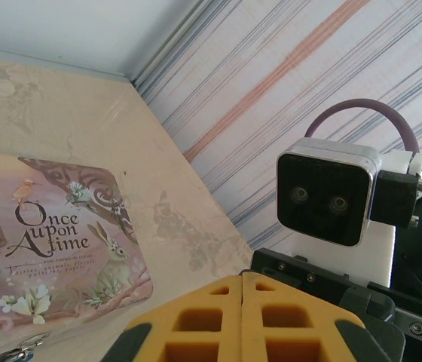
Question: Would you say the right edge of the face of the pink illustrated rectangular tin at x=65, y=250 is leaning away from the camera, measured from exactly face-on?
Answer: yes

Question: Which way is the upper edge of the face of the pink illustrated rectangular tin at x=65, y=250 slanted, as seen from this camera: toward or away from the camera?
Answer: away from the camera

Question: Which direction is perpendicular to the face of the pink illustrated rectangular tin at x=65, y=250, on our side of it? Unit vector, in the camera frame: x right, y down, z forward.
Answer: (0.67, -0.57, -0.47)

